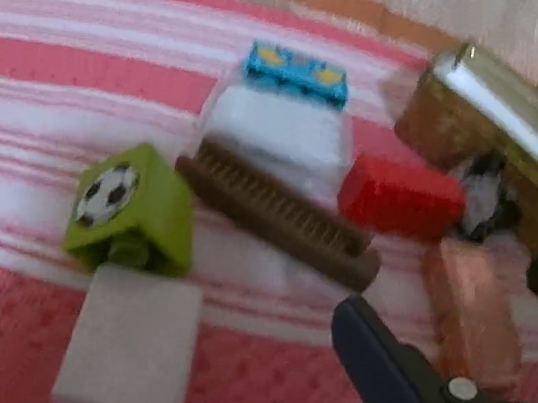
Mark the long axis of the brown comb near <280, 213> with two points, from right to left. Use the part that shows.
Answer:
<374, 278> and <183, 150>
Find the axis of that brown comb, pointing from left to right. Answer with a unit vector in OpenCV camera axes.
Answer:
(0.83, 0.54, -0.14)
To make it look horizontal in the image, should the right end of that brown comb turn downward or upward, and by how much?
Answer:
Turn it 34 degrees upward.
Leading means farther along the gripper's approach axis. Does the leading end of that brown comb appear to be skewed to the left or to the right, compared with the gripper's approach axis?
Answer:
To the left.
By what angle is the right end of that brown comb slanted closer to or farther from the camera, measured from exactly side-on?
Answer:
7 degrees closer to the camera.
